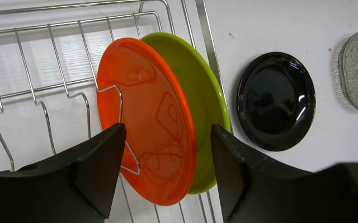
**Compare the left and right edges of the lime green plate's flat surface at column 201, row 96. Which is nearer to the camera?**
Right

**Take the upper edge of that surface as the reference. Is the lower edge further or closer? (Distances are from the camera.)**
Further

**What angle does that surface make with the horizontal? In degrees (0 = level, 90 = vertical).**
68 degrees

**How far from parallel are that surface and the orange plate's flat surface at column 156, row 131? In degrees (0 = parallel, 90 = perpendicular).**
1 degree

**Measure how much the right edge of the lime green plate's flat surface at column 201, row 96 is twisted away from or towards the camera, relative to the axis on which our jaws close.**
Towards by 46 degrees

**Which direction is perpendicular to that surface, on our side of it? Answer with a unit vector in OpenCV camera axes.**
(-0.72, 0.22, -0.66)

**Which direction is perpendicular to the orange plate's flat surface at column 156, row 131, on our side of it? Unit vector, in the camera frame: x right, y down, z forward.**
(-0.72, 0.21, -0.66)

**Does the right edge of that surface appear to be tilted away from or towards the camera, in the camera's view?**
Towards

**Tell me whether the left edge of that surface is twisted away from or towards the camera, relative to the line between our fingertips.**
Away

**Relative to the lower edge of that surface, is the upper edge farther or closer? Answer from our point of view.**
Closer

